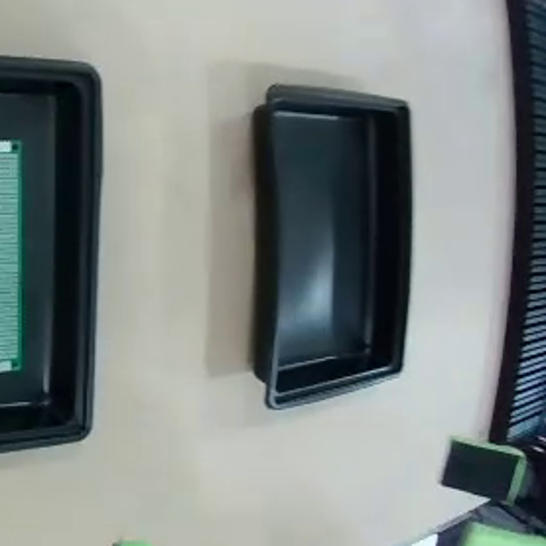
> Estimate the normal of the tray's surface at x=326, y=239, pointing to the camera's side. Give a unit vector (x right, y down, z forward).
x=0.66, y=0.15, z=-0.73
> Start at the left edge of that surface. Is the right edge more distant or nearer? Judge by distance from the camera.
more distant
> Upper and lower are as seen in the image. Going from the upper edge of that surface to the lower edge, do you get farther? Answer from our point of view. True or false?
true
